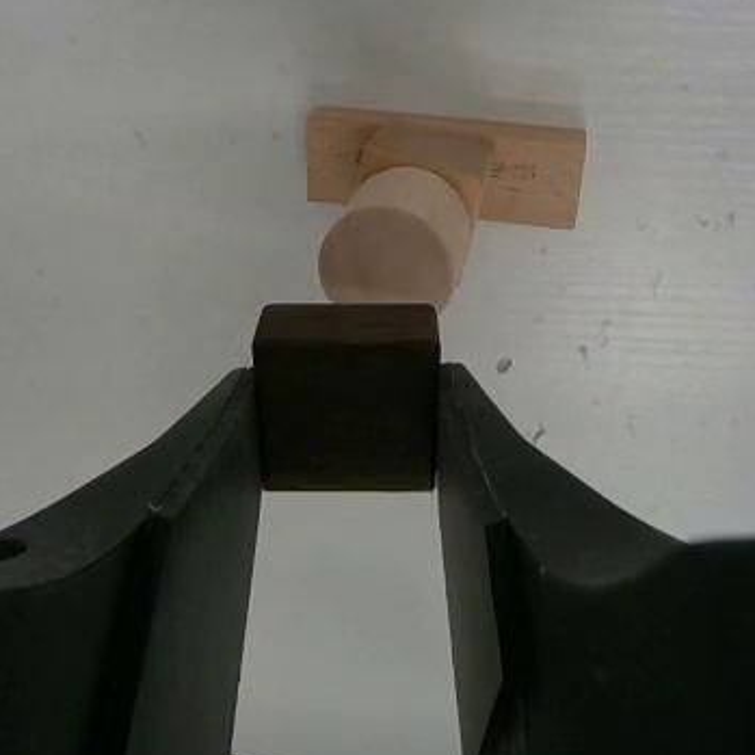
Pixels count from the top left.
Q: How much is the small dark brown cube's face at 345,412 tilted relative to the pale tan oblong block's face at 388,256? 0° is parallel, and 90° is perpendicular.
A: 13 deg
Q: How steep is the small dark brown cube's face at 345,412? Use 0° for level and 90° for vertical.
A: 14 deg
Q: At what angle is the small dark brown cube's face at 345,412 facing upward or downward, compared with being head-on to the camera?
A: 30 deg downward
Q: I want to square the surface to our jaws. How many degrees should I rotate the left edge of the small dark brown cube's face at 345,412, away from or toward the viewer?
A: turn it 2 deg away from the viewer
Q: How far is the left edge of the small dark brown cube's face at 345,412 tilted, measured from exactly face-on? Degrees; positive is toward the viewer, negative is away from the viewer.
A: 0
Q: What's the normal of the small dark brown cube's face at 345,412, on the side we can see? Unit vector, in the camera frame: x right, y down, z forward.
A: (0.03, 0.46, -0.89)
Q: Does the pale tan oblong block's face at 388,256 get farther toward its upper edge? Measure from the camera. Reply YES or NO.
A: NO
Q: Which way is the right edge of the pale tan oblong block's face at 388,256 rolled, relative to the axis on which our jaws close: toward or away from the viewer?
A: toward the viewer
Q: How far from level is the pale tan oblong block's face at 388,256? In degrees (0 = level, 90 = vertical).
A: 1 deg
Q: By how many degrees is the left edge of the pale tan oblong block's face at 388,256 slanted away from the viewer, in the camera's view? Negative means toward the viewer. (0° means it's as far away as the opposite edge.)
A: 11
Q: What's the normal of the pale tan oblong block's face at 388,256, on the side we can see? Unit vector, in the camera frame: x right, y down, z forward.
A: (-0.19, 0.50, -0.85)
